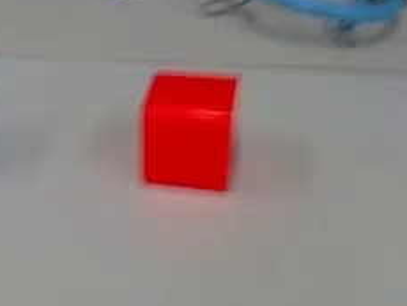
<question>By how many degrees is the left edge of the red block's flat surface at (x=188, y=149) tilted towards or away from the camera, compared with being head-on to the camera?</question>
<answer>7° away from the camera</answer>
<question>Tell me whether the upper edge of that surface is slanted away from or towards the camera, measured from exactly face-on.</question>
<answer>Towards the camera</answer>
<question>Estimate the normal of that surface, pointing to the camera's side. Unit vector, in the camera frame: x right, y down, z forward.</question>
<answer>x=-0.09, y=0.45, z=-0.89</answer>
